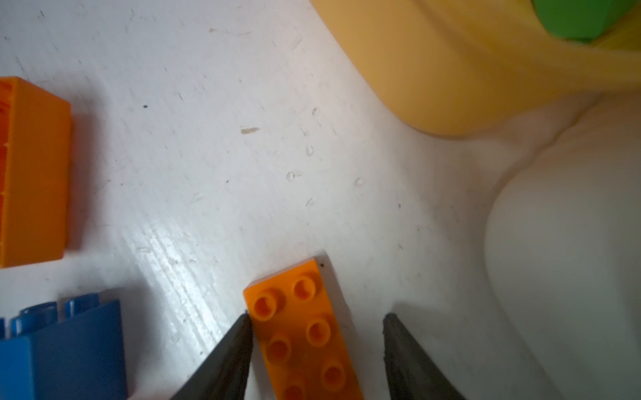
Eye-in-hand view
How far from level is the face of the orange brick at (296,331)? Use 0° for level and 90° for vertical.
6 degrees
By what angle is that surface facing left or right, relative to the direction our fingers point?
left by 1 degree
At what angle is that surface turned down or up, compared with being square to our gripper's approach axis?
up by 37 degrees
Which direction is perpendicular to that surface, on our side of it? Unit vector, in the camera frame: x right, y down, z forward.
(0.00, -0.16, -0.99)
